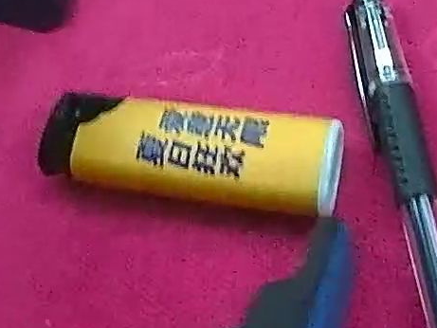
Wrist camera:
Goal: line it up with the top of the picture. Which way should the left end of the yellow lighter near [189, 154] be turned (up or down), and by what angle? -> Turn it down by 8 degrees
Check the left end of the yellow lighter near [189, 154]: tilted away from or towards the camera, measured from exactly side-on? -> Away
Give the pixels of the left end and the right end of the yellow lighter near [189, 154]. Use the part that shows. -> [41, 130] and [340, 172]
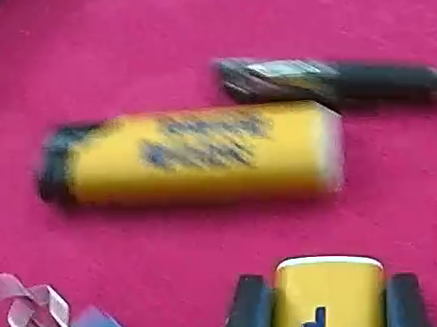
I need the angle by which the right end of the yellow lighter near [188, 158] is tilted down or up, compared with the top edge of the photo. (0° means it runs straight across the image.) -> Up by 3 degrees
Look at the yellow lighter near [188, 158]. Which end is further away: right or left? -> Left
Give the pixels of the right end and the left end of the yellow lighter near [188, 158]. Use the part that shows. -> [342, 149] and [36, 166]
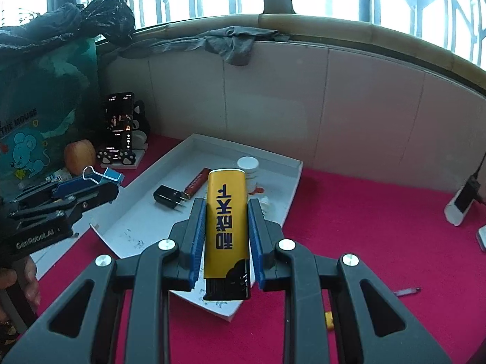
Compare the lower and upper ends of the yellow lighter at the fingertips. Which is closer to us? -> Lower
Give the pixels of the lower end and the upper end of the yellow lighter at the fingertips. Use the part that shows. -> [226, 300] and [227, 169]
